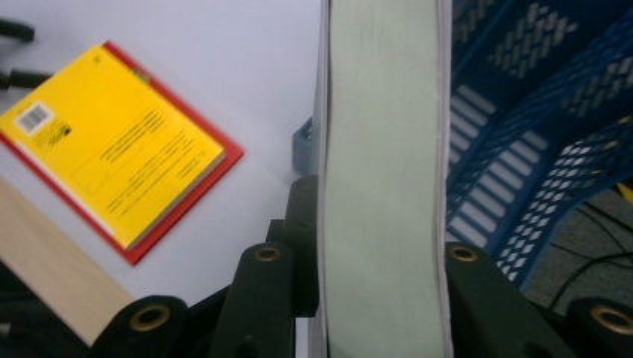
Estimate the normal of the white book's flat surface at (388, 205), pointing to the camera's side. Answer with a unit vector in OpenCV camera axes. (-0.04, -0.05, -1.00)
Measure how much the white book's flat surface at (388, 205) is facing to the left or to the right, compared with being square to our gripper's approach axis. 3 degrees left
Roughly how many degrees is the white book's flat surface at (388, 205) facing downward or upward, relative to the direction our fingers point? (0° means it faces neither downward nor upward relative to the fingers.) 21 degrees up
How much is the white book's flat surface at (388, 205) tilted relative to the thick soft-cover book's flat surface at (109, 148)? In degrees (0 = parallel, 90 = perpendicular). 14 degrees
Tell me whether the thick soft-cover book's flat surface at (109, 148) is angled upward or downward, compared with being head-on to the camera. up
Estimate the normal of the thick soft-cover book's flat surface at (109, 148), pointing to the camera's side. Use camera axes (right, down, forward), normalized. (0.06, -0.28, -0.96)
